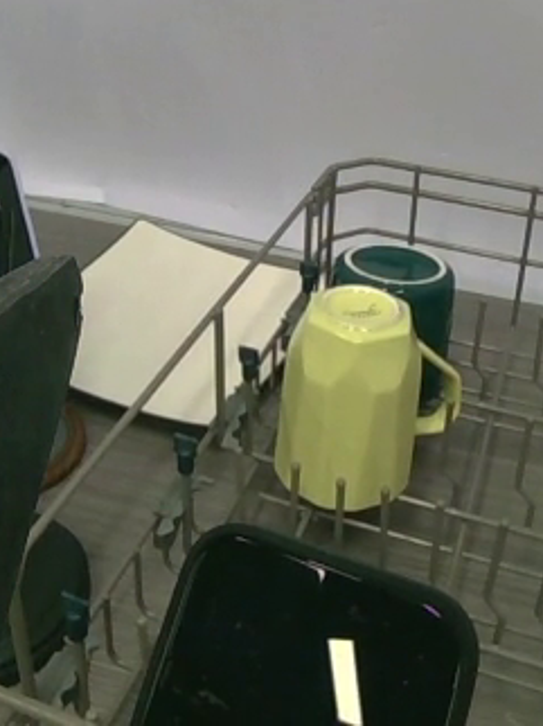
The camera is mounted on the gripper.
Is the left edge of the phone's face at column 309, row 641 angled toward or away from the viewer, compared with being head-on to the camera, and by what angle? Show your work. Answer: Normal (right, down, forward): x=-0.26, y=-0.18, z=-0.95
Result: Away from the viewer by 13 degrees.
